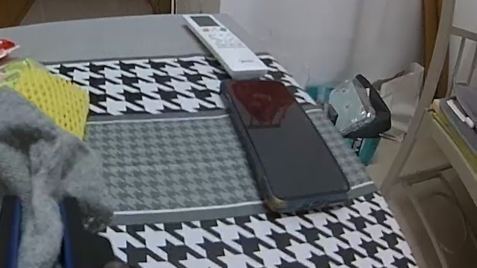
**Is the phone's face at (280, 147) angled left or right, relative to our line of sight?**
Right

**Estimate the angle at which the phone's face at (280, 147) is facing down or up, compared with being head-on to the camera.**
53 deg up

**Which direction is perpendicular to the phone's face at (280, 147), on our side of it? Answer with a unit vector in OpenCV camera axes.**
(0.20, -0.79, -0.58)

